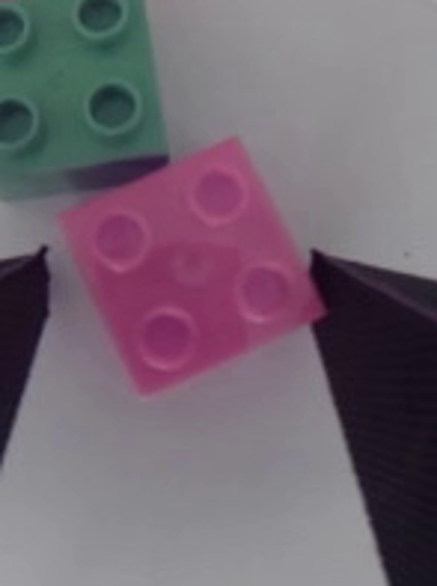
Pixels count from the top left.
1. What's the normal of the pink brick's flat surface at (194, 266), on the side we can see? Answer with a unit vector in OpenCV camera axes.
(0.05, 0.08, -1.00)
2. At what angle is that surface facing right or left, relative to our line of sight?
1 deg right
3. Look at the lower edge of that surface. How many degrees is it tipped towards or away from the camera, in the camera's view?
2 deg away
